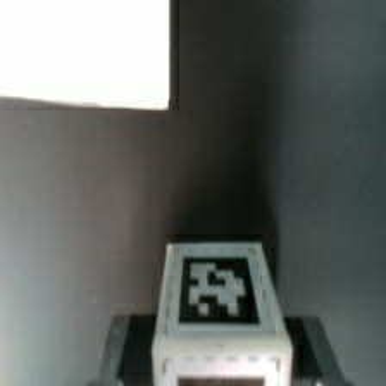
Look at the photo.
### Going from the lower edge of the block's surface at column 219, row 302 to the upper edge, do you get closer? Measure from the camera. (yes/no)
no

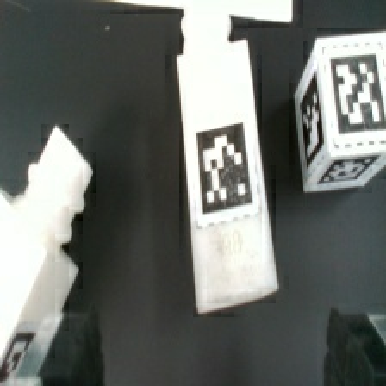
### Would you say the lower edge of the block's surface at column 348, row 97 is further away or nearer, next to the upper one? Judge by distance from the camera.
nearer

